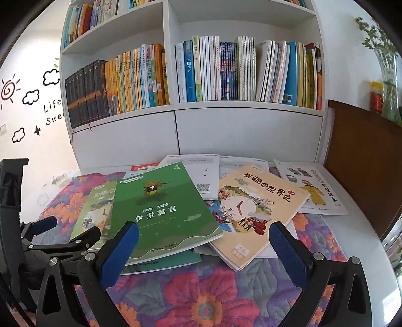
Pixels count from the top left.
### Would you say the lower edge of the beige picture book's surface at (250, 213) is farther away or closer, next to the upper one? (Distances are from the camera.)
Closer

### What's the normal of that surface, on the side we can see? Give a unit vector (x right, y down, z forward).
(-0.06, -0.88, -0.47)

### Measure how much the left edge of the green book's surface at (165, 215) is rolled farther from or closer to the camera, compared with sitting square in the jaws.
6° farther from the camera

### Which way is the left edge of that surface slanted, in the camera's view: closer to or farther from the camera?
Farther from the camera

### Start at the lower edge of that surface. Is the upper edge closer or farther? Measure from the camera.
Farther

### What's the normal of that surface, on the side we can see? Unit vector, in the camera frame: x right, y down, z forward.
(-0.11, -0.87, -0.48)

